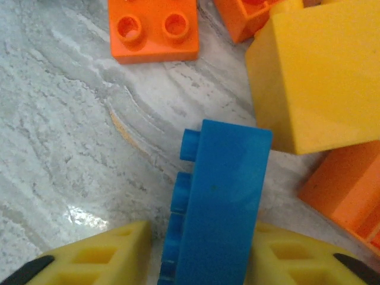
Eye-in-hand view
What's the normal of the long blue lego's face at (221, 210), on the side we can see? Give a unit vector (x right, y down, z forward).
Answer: x=-0.01, y=0.06, z=-1.00
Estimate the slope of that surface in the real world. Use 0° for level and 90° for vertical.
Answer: 2°.
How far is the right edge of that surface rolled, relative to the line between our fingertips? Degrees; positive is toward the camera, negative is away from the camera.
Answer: 0
